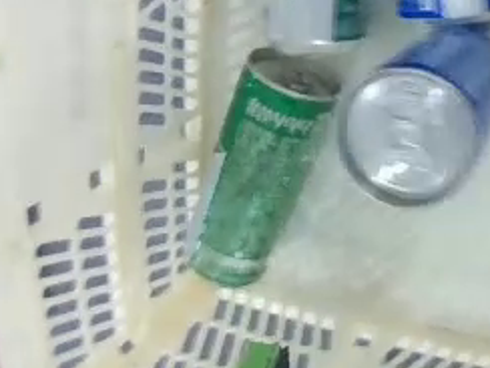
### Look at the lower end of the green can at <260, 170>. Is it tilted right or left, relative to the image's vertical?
left

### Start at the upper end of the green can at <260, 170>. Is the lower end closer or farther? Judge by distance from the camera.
farther

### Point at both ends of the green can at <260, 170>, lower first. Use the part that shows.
<227, 286> and <295, 56>

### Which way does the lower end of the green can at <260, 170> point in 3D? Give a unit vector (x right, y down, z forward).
x=-0.24, y=0.83, z=0.51

